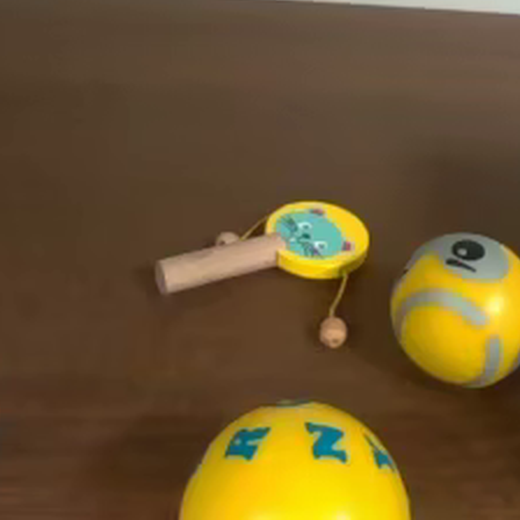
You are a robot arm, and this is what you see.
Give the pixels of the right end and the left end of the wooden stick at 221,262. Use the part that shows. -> 284,246 and 155,278
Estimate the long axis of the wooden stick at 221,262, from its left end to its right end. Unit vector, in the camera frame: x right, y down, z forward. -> (0.90, -0.22, 0.38)
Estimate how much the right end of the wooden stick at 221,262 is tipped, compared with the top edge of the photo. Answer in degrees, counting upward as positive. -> 14
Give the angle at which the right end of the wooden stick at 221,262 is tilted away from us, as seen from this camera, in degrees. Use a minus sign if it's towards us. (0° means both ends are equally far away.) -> 20
